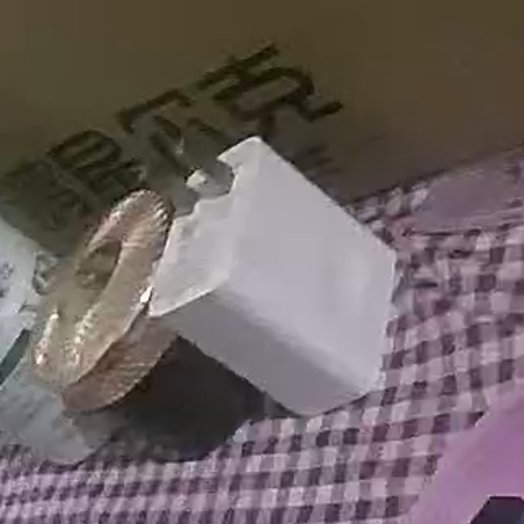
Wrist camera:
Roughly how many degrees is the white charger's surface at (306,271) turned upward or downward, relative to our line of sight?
18° up.
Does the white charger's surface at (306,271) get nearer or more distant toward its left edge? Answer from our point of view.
Nearer.
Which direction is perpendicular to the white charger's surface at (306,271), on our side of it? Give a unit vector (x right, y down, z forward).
x=0.58, y=-0.26, z=-0.78
